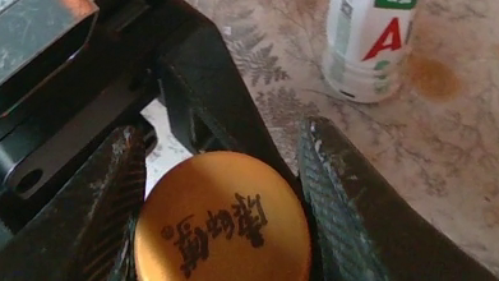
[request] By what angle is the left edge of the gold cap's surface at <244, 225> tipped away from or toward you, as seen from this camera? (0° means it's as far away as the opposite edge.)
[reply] toward by 7°
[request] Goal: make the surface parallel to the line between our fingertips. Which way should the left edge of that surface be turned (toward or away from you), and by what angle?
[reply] turn it away from me by 4°
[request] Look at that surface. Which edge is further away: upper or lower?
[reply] upper
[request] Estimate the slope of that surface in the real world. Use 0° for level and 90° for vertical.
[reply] 10°
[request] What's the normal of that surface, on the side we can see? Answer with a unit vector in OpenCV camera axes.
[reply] [0.12, -0.37, -0.92]
